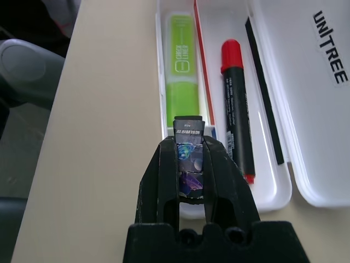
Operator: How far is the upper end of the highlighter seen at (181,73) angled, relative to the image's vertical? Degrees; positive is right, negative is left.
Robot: -2
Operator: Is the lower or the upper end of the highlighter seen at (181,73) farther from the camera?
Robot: the upper end
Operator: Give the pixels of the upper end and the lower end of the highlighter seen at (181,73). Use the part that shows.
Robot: (179,13) and (182,126)
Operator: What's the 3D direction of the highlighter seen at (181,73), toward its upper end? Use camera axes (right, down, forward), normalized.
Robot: (-0.01, -0.94, 0.33)
